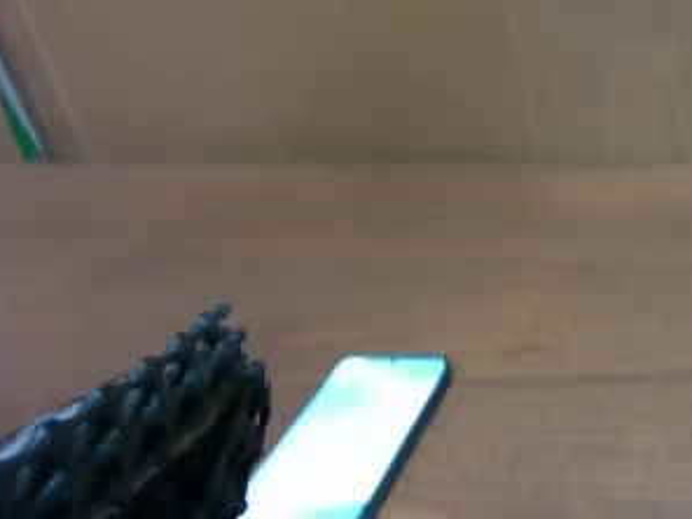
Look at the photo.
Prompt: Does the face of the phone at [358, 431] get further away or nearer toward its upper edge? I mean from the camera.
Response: Further away.

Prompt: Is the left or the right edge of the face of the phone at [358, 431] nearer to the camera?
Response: The right edge.

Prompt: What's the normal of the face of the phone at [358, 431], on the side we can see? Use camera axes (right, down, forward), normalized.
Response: (-0.31, -0.84, -0.45)

